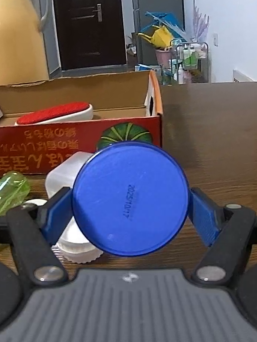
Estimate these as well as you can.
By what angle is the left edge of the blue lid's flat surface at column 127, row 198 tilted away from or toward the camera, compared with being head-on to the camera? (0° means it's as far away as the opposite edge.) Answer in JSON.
{"direction": "away", "degrees": 4}
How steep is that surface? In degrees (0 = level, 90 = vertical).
44°
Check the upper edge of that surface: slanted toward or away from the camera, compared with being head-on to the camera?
away
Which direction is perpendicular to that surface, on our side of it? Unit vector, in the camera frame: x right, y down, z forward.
x=-0.06, y=-0.24, z=-0.97
